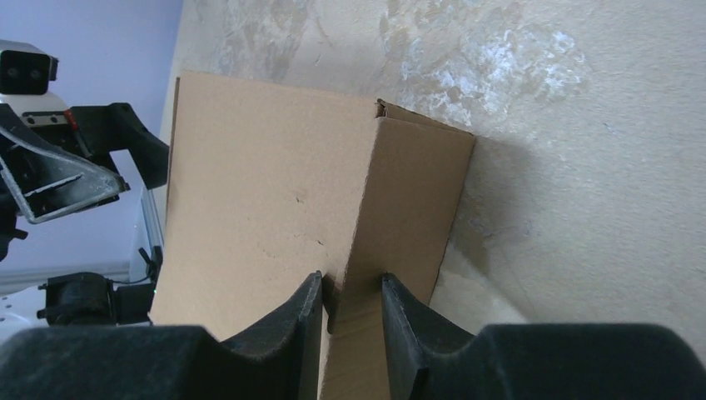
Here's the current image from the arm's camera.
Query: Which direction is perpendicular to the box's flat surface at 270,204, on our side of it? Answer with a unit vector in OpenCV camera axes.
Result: x=-0.76, y=-0.04, z=-0.65
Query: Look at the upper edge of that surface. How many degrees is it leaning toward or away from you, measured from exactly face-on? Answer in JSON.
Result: {"direction": "away", "degrees": 4}
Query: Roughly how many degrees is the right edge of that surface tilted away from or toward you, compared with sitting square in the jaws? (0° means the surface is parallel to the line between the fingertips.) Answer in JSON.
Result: {"direction": "toward", "degrees": 48}
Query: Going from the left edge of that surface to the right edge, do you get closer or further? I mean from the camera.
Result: Closer.
